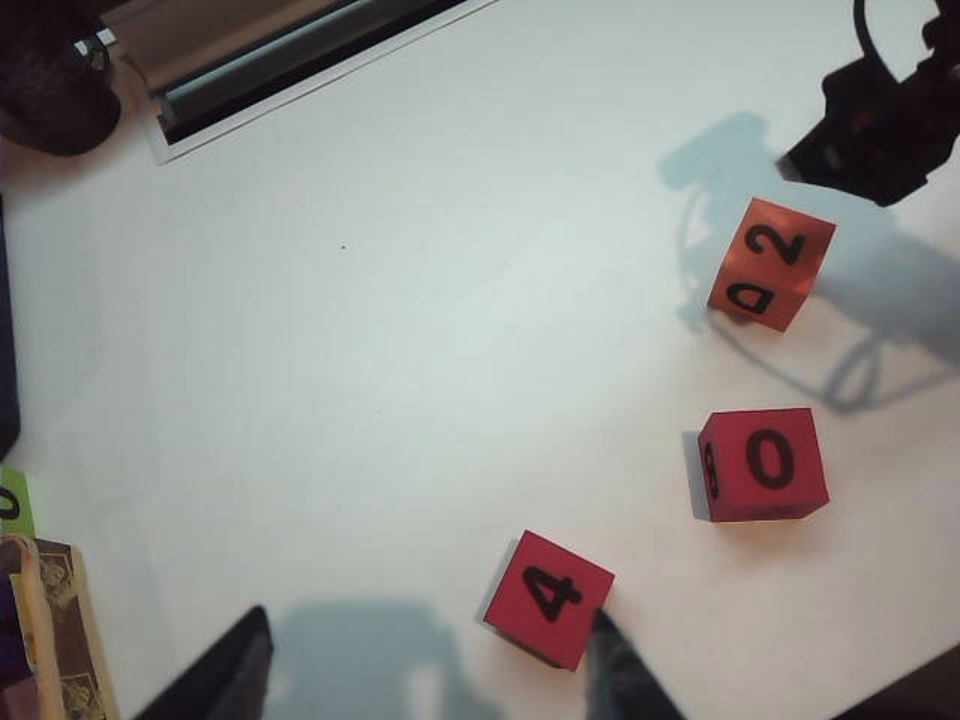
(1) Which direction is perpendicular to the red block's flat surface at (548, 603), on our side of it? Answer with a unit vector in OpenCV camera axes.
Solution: (-0.15, -0.38, -0.91)
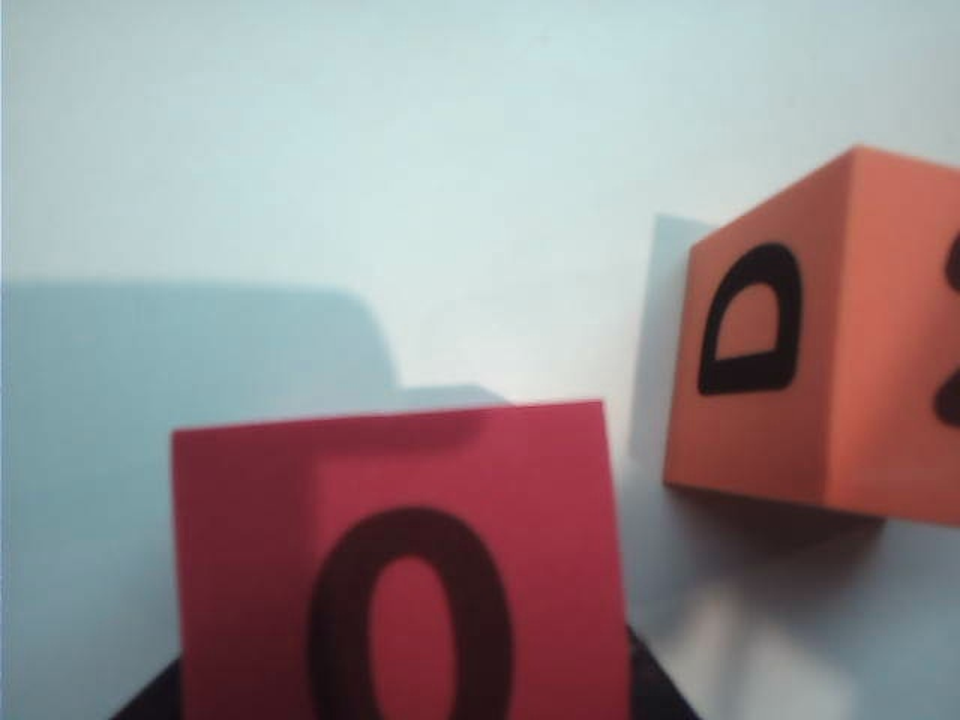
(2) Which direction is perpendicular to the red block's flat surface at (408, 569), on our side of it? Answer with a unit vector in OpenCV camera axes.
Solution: (0.11, -0.09, -0.99)
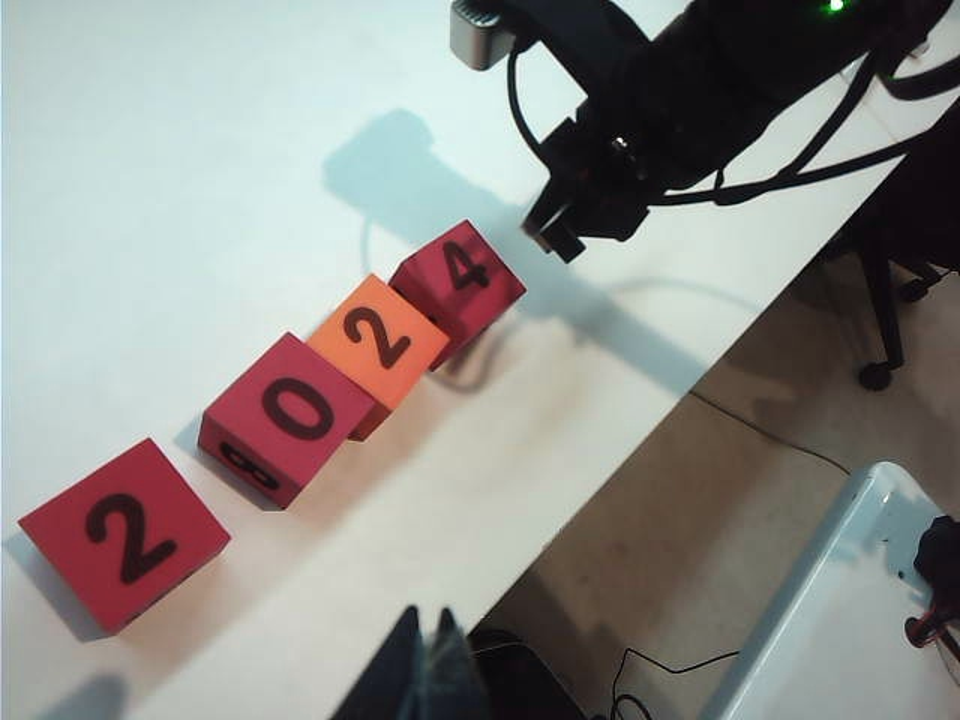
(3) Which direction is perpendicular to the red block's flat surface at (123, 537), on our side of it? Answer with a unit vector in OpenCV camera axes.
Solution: (0.39, -0.33, -0.86)
